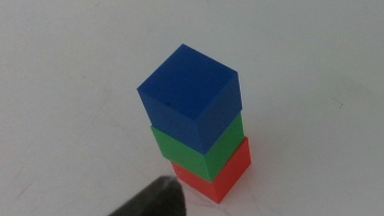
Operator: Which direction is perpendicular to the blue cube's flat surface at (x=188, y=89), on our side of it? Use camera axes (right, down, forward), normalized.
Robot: x=-0.13, y=-0.48, z=-0.87
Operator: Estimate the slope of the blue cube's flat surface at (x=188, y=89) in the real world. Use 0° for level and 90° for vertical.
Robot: 4 deg
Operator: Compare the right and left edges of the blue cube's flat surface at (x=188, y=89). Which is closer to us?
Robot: the right edge
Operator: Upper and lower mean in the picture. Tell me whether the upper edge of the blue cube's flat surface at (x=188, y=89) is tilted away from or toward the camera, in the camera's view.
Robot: away from the camera
